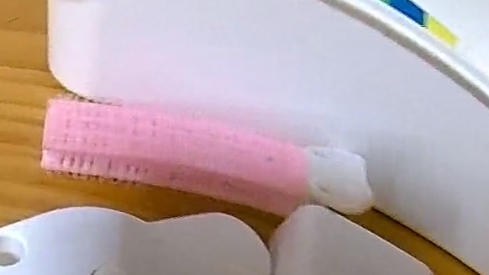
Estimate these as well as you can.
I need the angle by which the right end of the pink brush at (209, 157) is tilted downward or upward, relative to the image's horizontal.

Downward by 11°.

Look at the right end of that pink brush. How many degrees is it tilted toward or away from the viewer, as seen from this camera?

Away from the viewer by 13°.

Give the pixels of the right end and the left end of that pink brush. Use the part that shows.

(372, 202) and (42, 137)

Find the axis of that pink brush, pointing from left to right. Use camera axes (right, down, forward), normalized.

[0.94, 0.20, 0.26]

